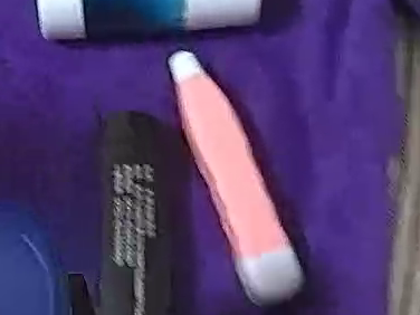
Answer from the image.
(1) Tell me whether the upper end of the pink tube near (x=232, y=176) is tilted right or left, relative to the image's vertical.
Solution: left
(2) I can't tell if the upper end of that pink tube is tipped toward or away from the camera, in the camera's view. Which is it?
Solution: away
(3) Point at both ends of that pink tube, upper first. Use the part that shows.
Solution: (x=180, y=51) and (x=279, y=302)
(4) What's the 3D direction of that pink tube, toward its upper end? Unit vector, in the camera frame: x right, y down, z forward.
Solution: (-0.33, -0.83, 0.45)
